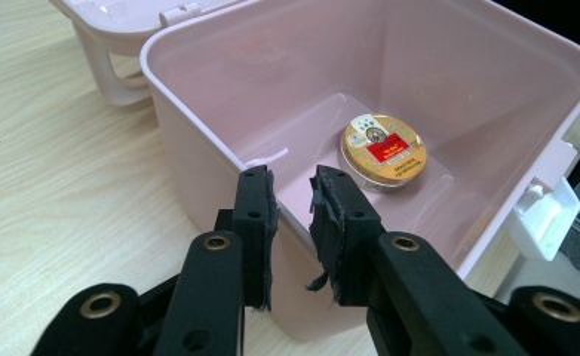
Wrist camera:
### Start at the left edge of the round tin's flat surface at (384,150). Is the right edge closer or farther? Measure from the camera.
Farther

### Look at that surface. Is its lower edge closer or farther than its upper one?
Closer

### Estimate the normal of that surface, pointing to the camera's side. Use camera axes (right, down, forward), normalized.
x=0.16, y=-0.54, z=-0.83

